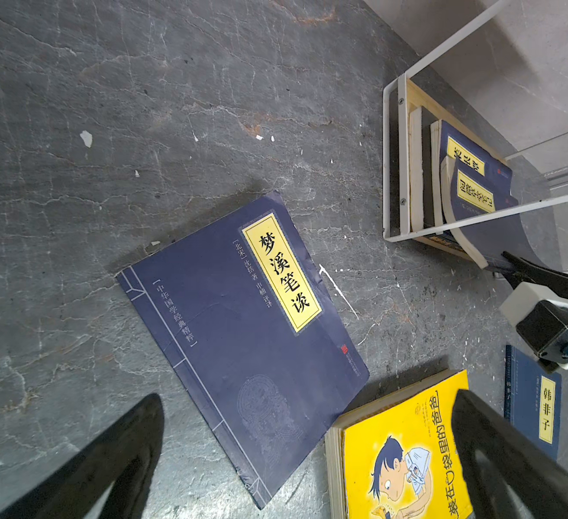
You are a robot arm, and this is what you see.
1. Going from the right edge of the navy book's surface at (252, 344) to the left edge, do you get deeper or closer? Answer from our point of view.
Closer
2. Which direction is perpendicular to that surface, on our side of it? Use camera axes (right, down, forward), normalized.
(0.46, -0.11, -0.88)
